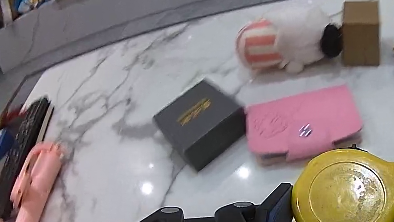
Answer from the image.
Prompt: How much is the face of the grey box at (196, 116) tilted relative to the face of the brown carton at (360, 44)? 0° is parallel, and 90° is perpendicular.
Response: 88 degrees

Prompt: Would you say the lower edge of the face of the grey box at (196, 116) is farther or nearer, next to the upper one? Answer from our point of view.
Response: nearer

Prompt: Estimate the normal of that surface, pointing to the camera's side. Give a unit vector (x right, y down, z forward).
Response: x=-0.35, y=-0.70, z=-0.62

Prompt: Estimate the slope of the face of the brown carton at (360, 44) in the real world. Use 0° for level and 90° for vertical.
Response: 90 degrees

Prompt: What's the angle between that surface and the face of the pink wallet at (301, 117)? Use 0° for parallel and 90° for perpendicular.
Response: 90 degrees

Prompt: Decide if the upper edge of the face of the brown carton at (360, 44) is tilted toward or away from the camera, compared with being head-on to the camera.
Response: toward the camera

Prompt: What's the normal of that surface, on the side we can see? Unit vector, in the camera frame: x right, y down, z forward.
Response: x=-0.35, y=0.69, z=-0.63

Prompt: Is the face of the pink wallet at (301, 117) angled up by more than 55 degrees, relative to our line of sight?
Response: no

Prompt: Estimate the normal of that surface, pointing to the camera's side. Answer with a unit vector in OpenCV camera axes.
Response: x=-0.33, y=-0.73, z=-0.60

